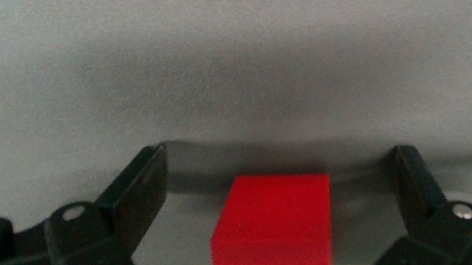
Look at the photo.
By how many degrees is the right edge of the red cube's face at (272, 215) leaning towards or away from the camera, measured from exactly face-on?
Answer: towards the camera by 6 deg
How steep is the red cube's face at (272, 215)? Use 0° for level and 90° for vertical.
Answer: 86 deg
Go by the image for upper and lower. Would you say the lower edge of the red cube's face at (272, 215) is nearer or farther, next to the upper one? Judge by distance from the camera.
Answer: nearer
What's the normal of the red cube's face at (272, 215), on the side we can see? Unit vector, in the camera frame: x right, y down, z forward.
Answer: [-0.09, -0.88, -0.46]
